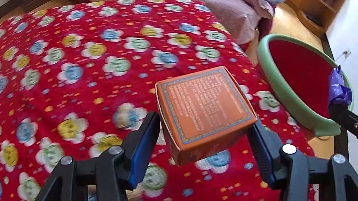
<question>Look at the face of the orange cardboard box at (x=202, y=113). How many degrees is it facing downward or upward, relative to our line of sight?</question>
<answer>Up by 26°</answer>
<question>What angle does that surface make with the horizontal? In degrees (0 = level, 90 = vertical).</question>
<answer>6°</answer>
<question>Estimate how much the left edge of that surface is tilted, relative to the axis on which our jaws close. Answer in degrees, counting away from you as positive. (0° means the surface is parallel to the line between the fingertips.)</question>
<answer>-8</answer>
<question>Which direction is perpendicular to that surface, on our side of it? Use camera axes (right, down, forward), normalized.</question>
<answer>x=0.03, y=-0.50, z=-0.86</answer>
